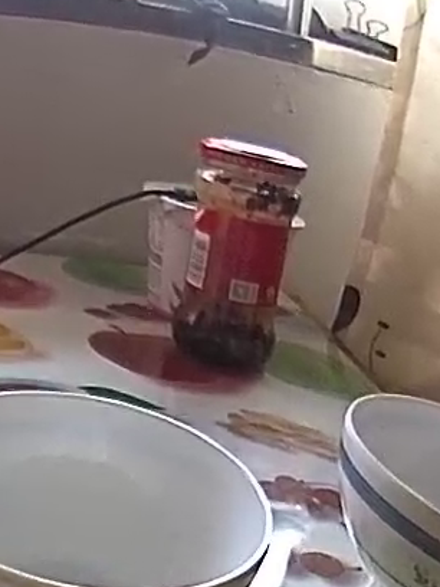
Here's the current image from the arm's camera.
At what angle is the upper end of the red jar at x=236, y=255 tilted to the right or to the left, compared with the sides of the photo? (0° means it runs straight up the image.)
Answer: 10° right
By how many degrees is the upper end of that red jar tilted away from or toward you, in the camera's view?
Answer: 11° toward
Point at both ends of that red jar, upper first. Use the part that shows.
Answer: x=255, y=144 and x=214, y=366
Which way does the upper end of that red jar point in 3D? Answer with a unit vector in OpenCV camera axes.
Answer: x=0.21, y=-0.95, z=-0.24
